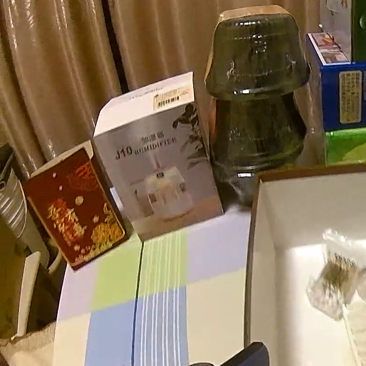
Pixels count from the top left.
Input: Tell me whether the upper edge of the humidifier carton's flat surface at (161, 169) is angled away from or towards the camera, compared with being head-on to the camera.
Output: towards the camera
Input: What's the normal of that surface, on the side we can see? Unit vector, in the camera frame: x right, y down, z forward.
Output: [0.04, 0.52, -0.85]
